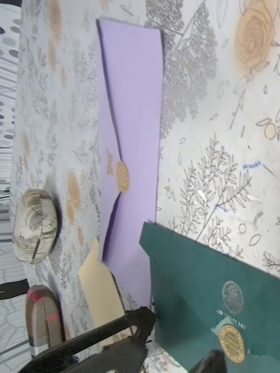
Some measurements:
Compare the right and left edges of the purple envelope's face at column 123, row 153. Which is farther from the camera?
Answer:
Left
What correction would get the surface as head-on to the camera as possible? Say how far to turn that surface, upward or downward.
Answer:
Turn it up by 2 degrees
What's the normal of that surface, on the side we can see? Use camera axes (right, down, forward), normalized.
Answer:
(-0.93, 0.07, -0.37)
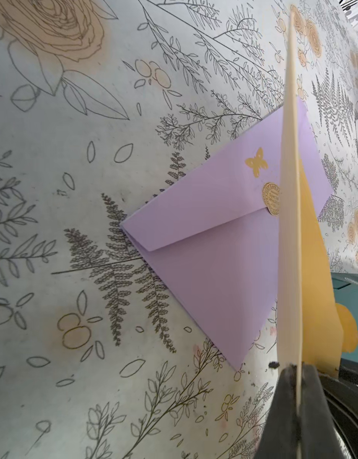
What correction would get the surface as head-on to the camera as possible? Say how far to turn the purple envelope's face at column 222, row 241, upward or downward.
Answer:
Turn it down by 6 degrees
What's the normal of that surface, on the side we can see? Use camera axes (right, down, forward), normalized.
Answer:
(0.56, -0.10, -0.82)
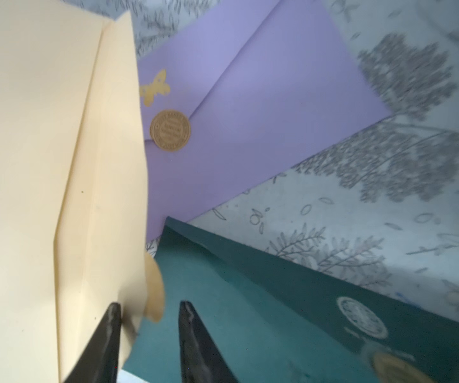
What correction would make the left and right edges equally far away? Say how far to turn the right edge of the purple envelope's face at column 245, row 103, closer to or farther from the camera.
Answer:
Turn it closer to the camera by 12 degrees
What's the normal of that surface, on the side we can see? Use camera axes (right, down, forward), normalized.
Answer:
(0.16, 0.01, -0.99)
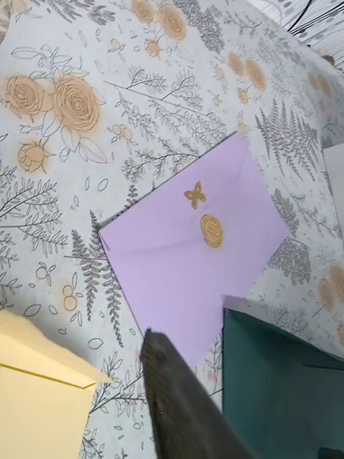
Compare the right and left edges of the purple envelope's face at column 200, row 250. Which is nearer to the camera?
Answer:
Left
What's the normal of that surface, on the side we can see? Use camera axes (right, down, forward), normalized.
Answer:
(0.76, -0.15, -0.63)
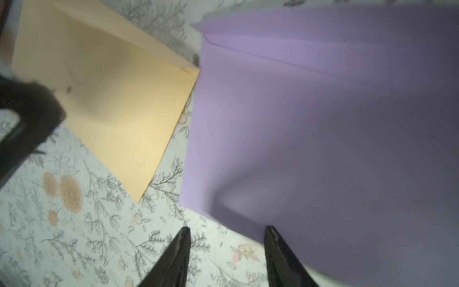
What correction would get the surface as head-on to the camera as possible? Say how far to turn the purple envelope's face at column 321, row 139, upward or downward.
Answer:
Turn it up by 6 degrees
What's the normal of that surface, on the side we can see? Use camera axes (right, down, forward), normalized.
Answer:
(-0.34, 0.13, -0.93)
